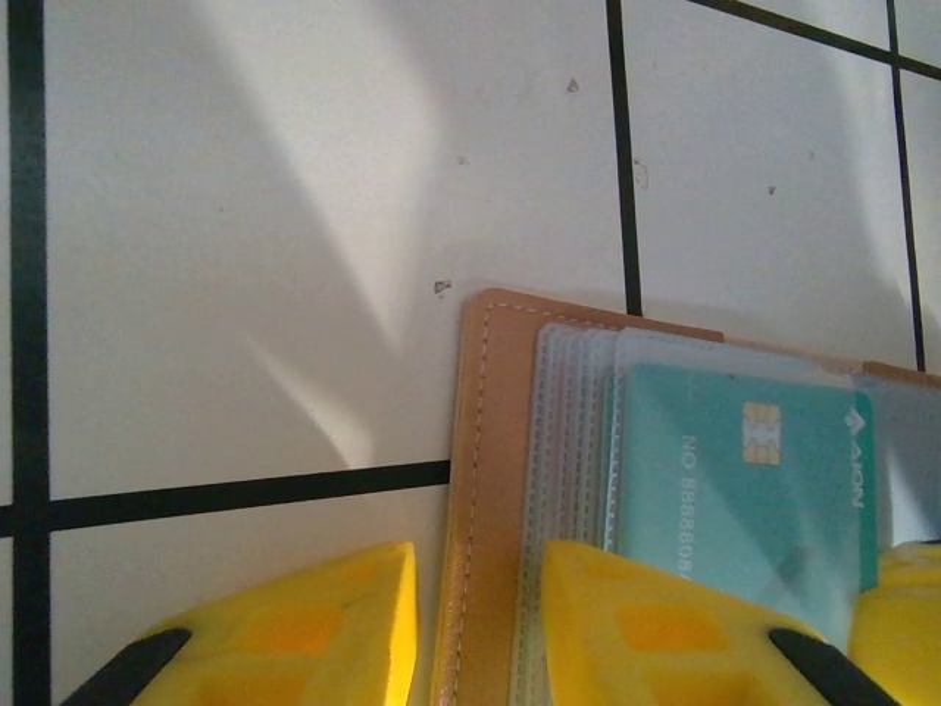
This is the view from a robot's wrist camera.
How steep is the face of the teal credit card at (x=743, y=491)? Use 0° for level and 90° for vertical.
10 degrees.
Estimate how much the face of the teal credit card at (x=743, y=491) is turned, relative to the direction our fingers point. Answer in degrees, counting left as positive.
-19
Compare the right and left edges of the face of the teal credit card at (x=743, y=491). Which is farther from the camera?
Right.
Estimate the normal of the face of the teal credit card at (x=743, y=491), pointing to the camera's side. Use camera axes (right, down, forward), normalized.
x=0.27, y=-0.13, z=-0.96
